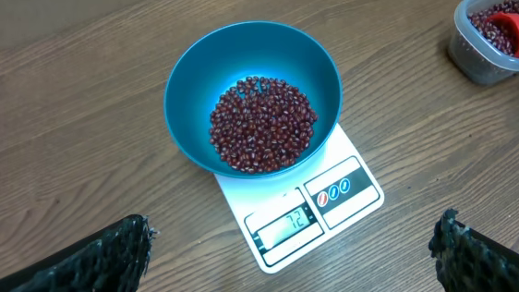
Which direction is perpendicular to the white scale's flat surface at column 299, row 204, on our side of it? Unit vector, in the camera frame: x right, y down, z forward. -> x=-0.07, y=-0.25, z=-0.97
